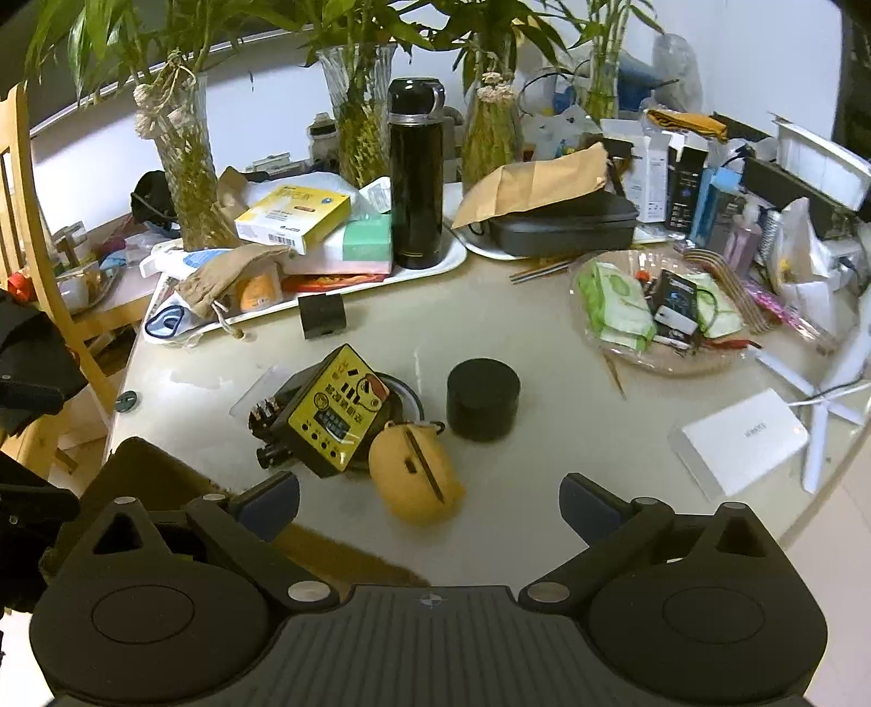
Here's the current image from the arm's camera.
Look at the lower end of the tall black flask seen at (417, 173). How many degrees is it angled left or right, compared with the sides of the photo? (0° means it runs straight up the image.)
1° right.

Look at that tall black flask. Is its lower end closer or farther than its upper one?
Farther.

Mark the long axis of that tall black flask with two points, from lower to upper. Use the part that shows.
(418, 270) and (415, 77)

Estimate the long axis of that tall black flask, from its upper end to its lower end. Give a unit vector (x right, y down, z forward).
(-0.01, 0.74, 0.67)

